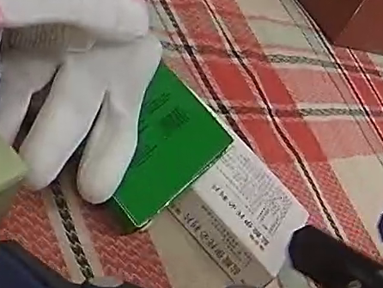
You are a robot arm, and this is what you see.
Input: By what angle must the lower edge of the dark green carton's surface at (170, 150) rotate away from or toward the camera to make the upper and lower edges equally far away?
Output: turn it away from the camera by 22 degrees
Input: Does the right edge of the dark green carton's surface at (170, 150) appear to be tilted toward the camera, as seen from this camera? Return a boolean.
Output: false
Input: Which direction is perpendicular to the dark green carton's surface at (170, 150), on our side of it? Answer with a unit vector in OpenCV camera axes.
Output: x=0.32, y=-0.36, z=-0.87
